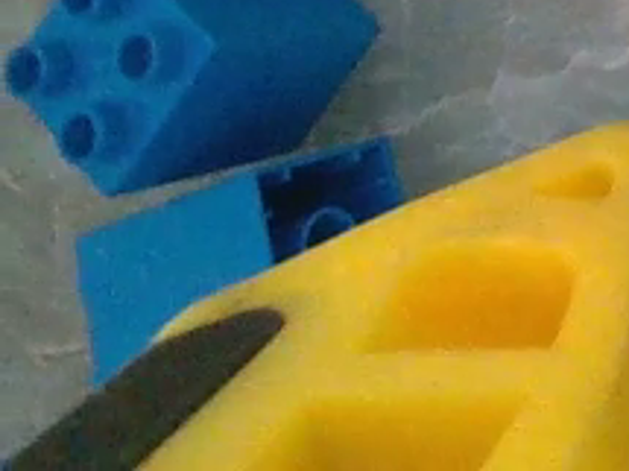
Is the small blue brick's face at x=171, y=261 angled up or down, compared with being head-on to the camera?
Down
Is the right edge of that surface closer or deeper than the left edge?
Closer
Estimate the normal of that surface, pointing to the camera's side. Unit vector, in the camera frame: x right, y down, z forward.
[-0.67, 0.18, -0.72]
